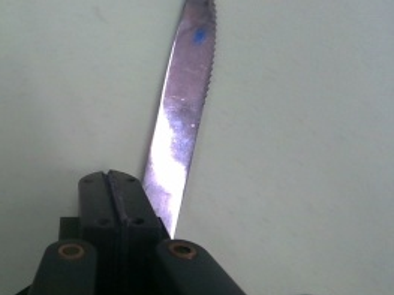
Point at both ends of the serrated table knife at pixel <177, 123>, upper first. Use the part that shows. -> <203, 0> and <154, 230>
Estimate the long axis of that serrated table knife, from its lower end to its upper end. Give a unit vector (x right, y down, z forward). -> (0.17, -0.95, 0.28)
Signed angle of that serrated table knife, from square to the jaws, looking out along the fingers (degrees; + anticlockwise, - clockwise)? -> -15
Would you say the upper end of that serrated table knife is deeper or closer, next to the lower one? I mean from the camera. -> deeper
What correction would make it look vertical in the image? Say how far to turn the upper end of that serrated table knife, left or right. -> turn it 12° left
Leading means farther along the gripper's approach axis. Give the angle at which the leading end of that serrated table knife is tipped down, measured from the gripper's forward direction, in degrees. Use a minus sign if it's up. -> -66
